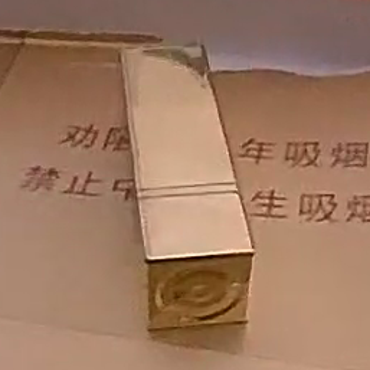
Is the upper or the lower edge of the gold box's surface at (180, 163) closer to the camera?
Lower
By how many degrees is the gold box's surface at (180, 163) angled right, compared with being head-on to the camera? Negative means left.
-4
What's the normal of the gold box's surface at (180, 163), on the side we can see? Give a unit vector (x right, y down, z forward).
(-0.05, -0.72, -0.70)
